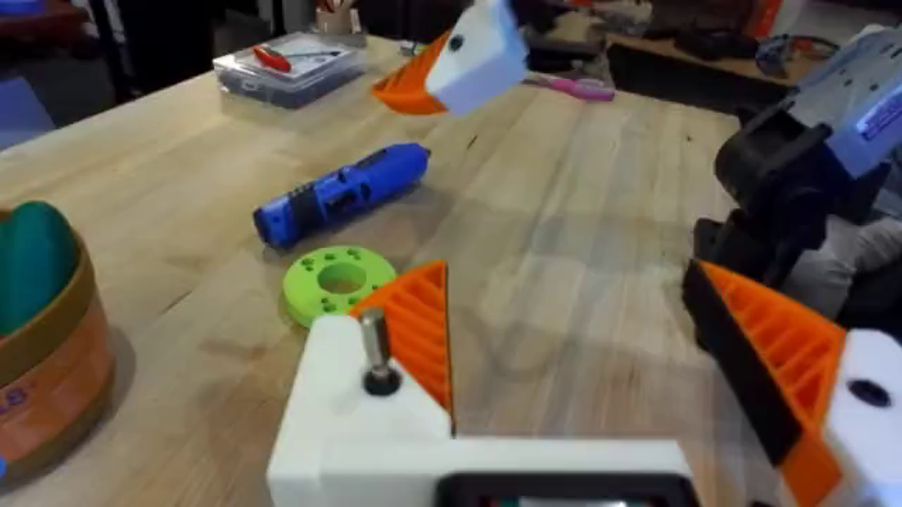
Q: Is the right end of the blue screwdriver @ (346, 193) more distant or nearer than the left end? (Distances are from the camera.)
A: more distant
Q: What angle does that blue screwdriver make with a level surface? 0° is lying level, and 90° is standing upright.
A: 4°
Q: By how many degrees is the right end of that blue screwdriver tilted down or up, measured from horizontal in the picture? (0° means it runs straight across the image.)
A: up by 25°
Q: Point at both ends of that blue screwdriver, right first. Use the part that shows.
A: (430, 154) and (258, 235)
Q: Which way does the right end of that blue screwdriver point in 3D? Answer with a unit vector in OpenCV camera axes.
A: [0.68, -0.44, 0.59]
